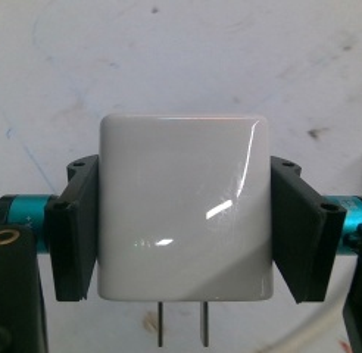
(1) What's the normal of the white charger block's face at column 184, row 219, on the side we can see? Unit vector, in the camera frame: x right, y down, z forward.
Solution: (0.06, -0.08, -0.99)
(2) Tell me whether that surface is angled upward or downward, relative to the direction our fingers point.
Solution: up
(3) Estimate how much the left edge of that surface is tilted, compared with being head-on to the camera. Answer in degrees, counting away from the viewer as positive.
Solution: -4
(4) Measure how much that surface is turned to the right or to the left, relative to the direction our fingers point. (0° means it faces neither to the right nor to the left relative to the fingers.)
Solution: left by 2°
